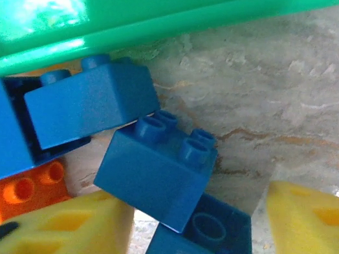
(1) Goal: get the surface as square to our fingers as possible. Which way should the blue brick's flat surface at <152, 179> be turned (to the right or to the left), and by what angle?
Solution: Turn it 8° to the right.
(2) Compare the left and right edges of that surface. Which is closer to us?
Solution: The right edge.
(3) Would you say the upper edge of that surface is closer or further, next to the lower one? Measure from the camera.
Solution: Closer.
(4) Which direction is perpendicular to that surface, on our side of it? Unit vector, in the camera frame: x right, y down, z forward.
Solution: [-0.25, 0.13, -0.96]
